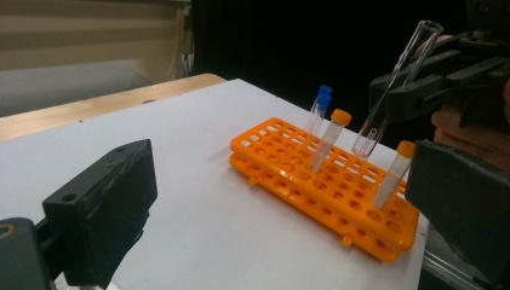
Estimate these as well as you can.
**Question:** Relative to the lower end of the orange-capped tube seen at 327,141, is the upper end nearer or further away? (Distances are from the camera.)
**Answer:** nearer

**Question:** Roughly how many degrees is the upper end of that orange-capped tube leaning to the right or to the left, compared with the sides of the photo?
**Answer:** to the right by 29 deg

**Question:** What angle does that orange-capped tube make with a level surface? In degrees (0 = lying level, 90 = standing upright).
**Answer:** 82 deg

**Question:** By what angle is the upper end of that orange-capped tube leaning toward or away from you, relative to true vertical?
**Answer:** away from me by 5 deg

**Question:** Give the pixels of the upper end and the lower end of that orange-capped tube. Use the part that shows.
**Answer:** 344,111 and 311,170

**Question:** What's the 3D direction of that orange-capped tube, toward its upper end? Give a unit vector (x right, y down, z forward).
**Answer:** [0.32, -0.81, -0.49]

